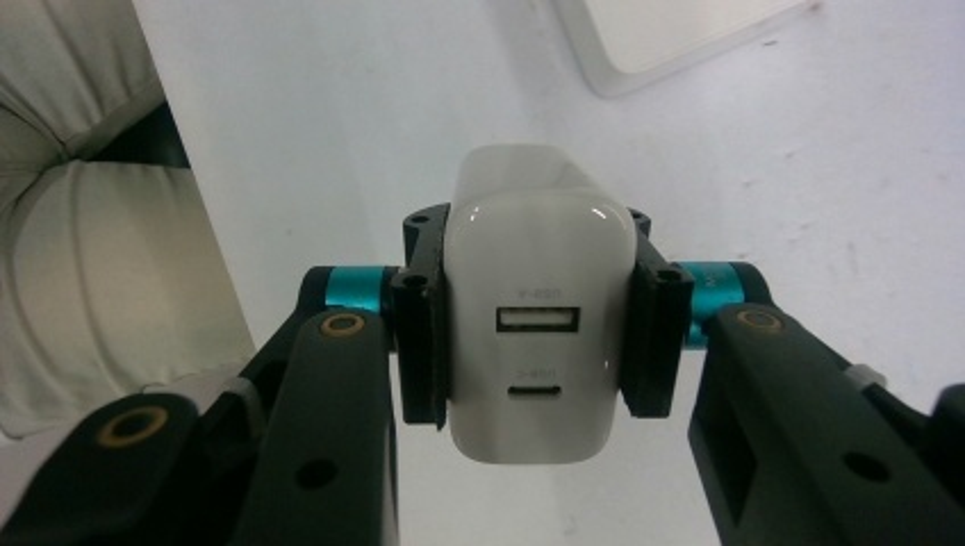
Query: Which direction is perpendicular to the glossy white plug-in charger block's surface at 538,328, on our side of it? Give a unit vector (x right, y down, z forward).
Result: (0.01, 0.34, -0.94)
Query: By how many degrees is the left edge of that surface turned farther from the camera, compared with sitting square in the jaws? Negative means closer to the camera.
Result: 0
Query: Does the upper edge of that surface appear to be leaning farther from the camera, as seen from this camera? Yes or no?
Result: no
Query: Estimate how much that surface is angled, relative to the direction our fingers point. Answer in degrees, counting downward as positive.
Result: 2
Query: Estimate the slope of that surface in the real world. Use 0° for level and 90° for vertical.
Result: 14 deg
